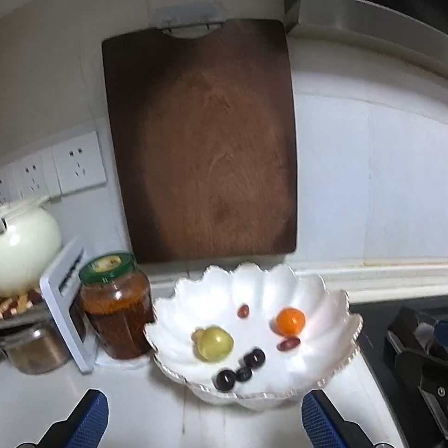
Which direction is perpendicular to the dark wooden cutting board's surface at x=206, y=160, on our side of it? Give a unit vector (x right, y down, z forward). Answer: x=0.03, y=0.28, z=-0.96
